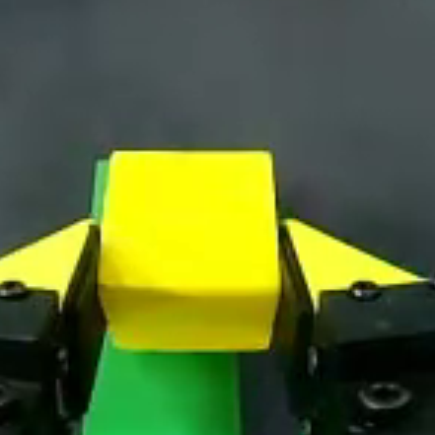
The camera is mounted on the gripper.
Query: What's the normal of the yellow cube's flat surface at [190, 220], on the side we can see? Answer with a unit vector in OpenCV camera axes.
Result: (0.03, -0.62, -0.78)
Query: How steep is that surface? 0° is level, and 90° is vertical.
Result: 8 deg.
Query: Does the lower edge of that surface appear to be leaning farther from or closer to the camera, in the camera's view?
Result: Closer.
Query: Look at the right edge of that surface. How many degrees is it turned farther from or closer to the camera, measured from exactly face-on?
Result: 0 deg.
